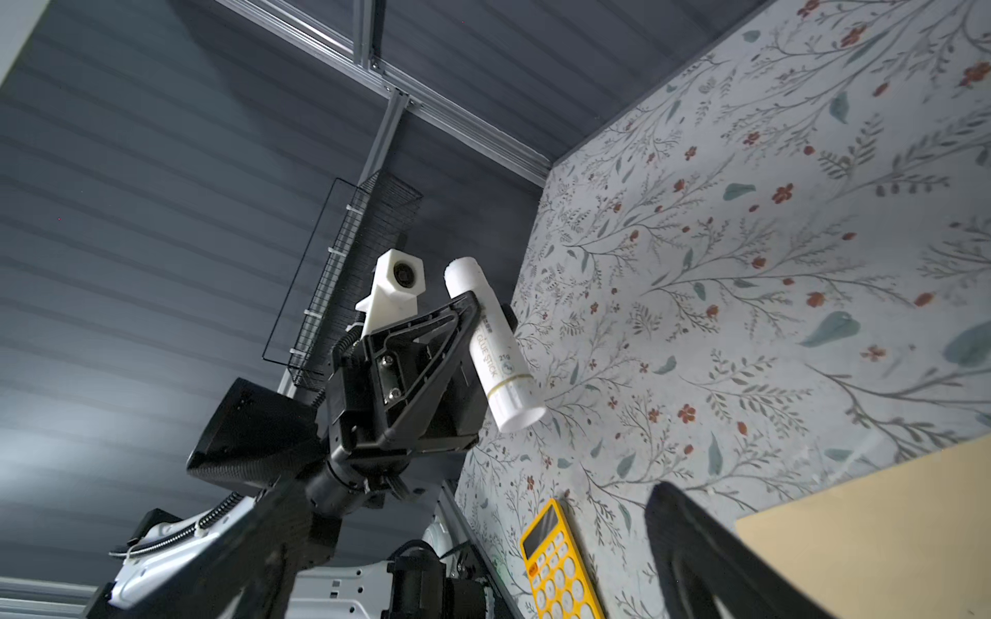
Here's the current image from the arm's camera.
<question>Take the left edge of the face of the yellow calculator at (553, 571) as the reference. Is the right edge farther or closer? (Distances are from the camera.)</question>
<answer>closer</answer>
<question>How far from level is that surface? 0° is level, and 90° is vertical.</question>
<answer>3 degrees</answer>
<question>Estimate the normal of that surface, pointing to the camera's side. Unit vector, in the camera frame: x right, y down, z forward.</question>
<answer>(-0.86, -0.32, -0.40)</answer>
